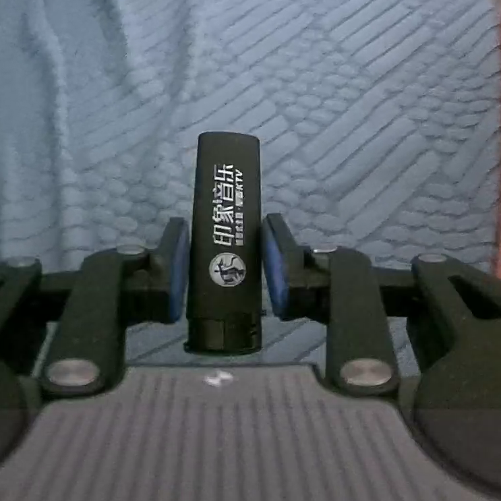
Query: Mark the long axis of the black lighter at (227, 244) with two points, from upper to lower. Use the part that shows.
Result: (228, 131) and (225, 355)
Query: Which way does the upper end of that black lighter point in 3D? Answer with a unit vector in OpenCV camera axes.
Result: [-0.02, -0.87, 0.48]
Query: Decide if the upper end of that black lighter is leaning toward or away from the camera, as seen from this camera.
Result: away
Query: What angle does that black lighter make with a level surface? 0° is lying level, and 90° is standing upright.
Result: 5°
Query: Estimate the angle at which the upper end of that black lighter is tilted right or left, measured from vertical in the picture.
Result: 1° right
